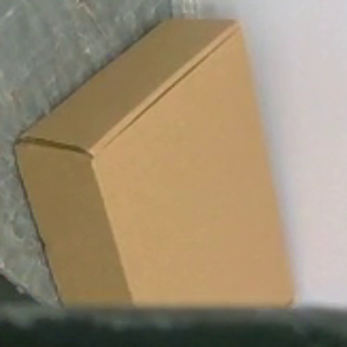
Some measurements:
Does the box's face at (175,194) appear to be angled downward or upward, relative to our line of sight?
Down
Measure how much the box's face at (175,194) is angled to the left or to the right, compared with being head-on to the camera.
Right by 57°
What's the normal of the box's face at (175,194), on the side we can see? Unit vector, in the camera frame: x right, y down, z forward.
[0.83, 0.16, -0.54]
